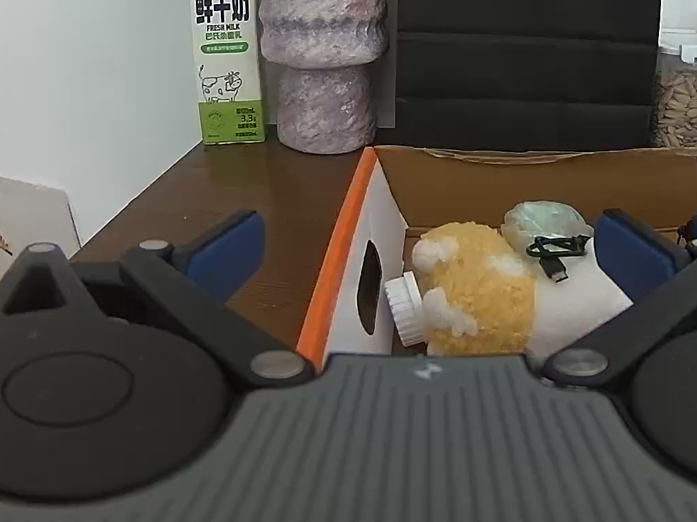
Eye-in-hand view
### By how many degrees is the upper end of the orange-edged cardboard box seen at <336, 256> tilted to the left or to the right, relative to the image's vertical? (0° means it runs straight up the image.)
right by 17°

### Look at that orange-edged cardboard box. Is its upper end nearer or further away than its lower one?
further away

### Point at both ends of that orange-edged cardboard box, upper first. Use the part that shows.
<370, 148> and <304, 364>

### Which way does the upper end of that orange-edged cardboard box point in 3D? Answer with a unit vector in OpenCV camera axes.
[0.15, -0.57, 0.81]

